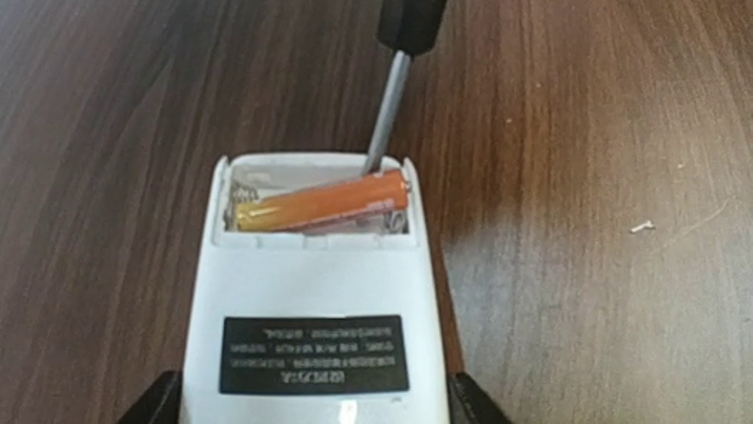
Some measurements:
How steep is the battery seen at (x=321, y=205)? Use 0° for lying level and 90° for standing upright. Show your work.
Ends: right (x=407, y=187); left (x=235, y=222)
Axis, left to right (right, down, forward): (0.96, -0.20, 0.19)
Up: (-0.29, -0.36, -0.89)
Result: 22 degrees
